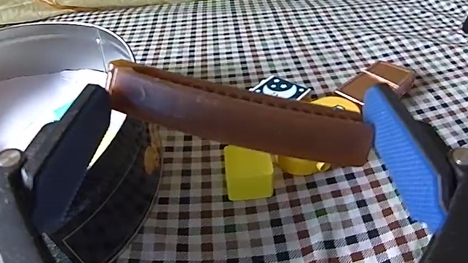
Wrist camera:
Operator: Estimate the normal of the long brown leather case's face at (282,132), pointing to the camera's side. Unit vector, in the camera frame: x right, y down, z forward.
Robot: (-0.14, 0.19, -0.97)
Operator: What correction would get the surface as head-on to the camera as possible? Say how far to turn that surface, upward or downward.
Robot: Turn it 11° upward.
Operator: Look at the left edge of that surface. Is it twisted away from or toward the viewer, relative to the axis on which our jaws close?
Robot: Away from the viewer.
